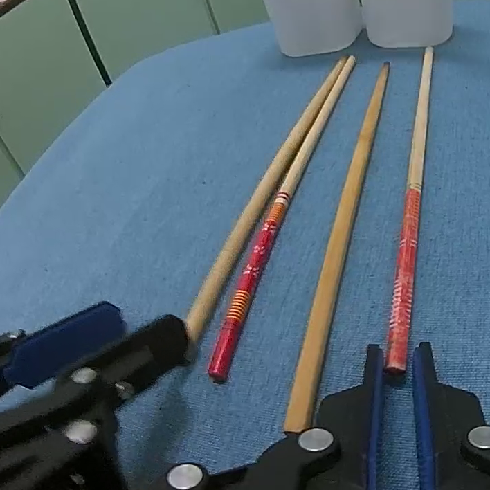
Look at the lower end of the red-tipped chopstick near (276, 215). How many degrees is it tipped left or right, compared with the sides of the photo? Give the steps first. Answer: Ends: lower (211, 380); upper (354, 57)
Result: Left by 24°.
